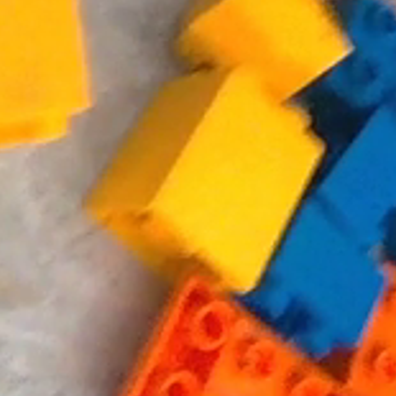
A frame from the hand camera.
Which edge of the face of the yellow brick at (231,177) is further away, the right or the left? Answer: right
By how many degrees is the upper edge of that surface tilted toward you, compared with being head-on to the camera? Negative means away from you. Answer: -3
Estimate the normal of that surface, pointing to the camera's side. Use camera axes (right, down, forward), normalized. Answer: [0.53, -0.03, -0.85]
